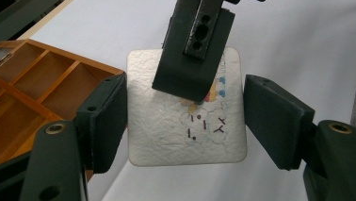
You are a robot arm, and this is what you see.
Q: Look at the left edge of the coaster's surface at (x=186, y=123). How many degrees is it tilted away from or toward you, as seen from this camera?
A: Toward by 3 degrees
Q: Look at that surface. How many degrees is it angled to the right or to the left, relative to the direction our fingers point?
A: Left by 1 degree
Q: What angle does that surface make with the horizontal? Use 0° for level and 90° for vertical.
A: 34 degrees
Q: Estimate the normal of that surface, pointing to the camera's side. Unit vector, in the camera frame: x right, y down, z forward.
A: (0.01, -0.05, -1.00)
